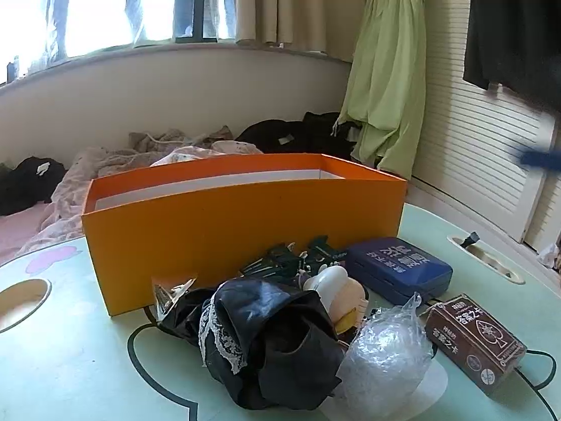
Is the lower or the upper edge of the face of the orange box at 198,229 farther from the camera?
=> The lower edge
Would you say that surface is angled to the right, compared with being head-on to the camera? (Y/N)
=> Y
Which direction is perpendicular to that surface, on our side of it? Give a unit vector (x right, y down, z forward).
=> [0.40, 0.31, -0.86]
